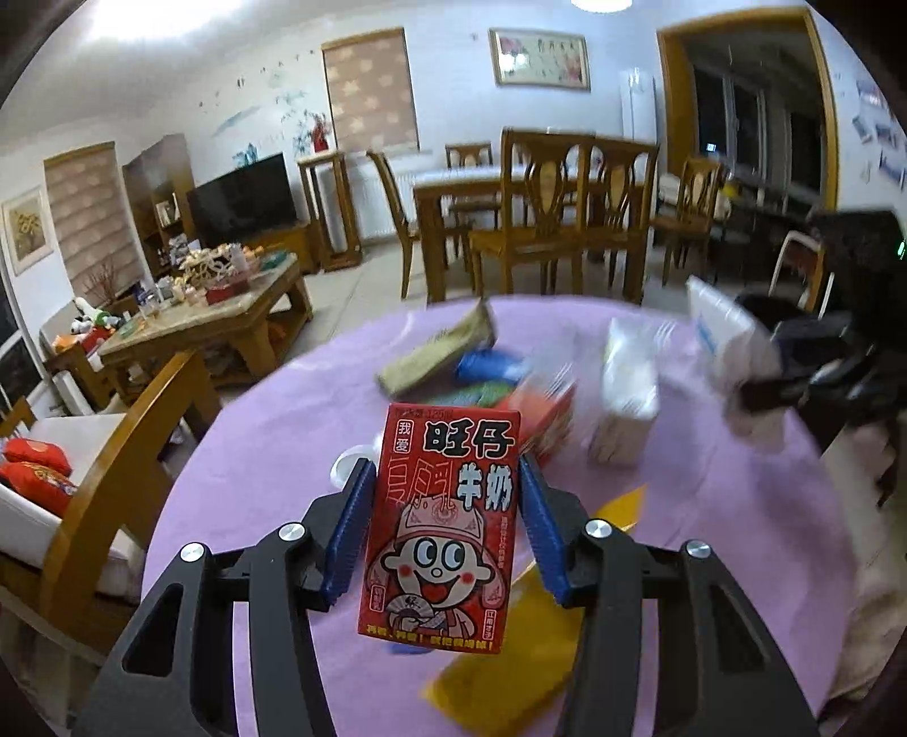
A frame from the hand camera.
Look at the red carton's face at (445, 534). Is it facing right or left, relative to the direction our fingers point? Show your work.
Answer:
Normal (right, down, forward): x=-0.09, y=-0.51, z=-0.86
Fingers: x=-0.03, y=-0.23, z=0.97
Result: Left.
